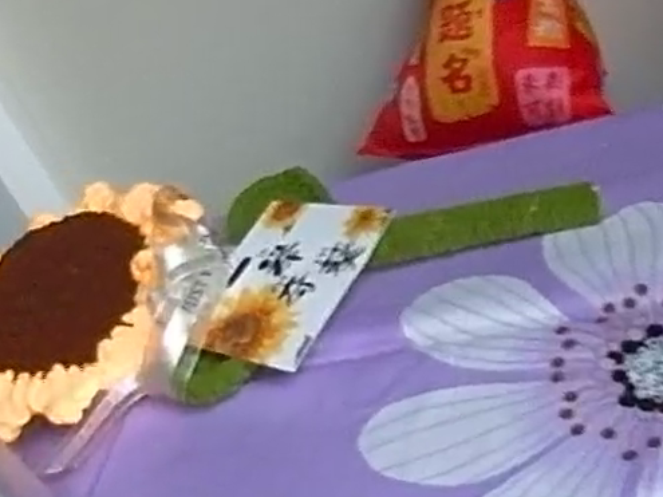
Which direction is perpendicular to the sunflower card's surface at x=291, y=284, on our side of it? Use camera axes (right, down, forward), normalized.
x=-0.38, y=-0.70, z=-0.60
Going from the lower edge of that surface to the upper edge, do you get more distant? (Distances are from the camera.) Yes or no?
Yes.
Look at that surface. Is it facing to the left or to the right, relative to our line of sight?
Left.
